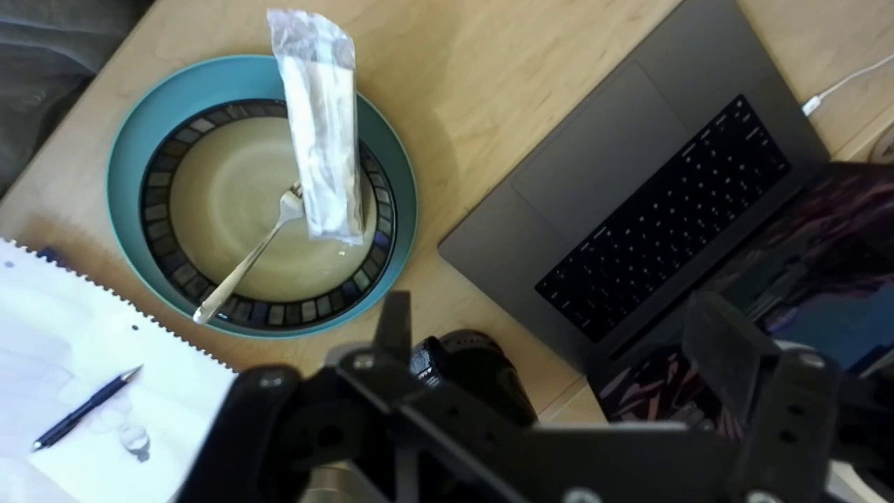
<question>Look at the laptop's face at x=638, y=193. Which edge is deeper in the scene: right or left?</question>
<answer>Right</answer>
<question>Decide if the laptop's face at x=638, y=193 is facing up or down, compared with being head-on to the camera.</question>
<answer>Down</answer>
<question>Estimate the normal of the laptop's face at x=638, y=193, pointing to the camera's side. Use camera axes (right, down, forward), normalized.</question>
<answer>x=0.13, y=0.39, z=-0.91</answer>
